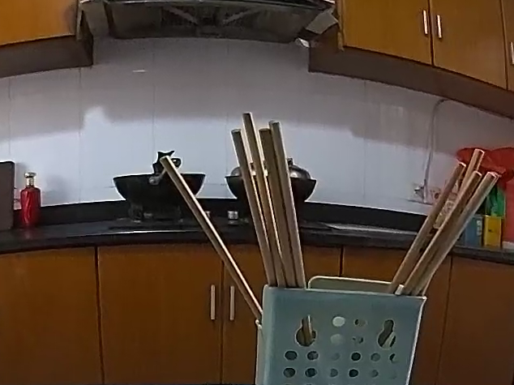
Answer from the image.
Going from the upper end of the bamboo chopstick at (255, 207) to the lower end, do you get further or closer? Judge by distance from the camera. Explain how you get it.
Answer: Ends: lower (272, 286); upper (235, 129)
Axis, upper to lower (right, down, forward): x=0.19, y=0.91, z=0.36
Result: Further.
